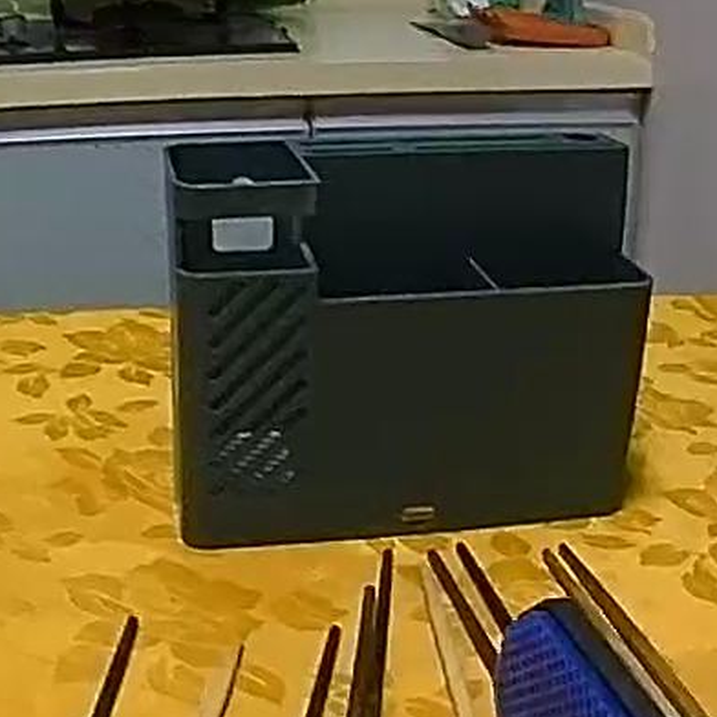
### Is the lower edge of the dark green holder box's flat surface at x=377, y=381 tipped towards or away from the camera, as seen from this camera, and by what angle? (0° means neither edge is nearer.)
25 degrees away

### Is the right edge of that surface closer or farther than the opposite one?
farther

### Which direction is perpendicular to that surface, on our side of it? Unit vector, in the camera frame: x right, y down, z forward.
x=0.20, y=0.39, z=-0.90

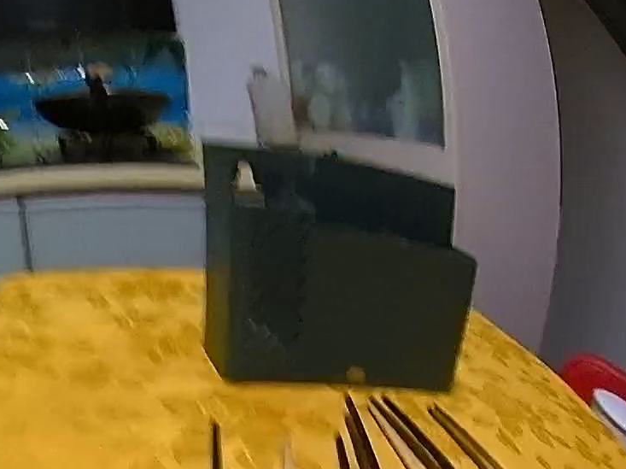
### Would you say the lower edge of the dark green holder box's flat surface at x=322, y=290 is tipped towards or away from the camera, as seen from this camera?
away

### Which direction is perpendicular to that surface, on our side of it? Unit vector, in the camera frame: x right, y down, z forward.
x=0.41, y=0.20, z=-0.89

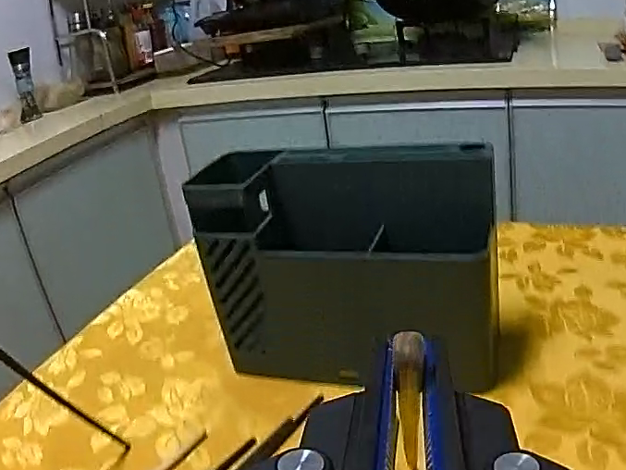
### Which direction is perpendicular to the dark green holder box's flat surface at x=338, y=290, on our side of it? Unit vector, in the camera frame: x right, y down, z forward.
x=-0.36, y=0.46, z=-0.82

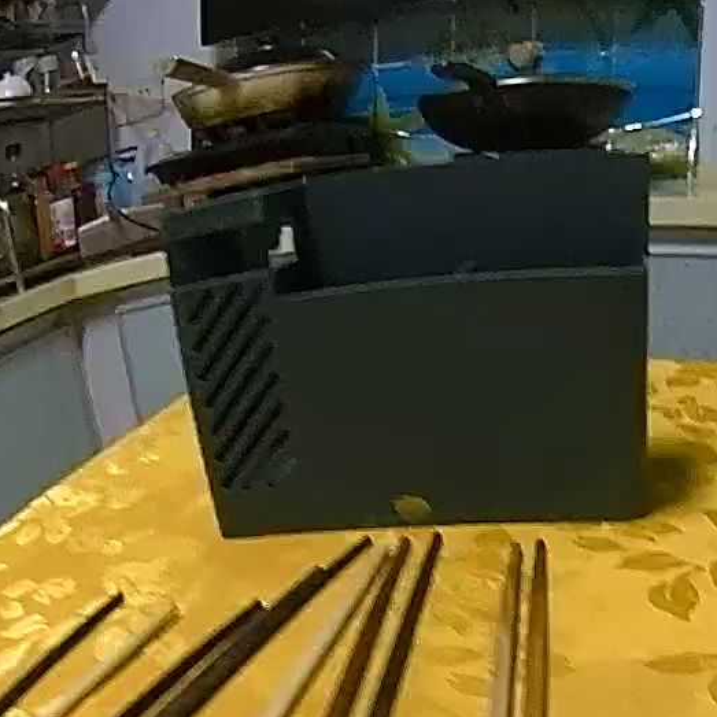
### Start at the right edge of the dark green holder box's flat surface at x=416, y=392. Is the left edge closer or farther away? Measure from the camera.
farther away

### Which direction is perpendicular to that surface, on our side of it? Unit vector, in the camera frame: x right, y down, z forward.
x=-0.30, y=0.27, z=-0.92

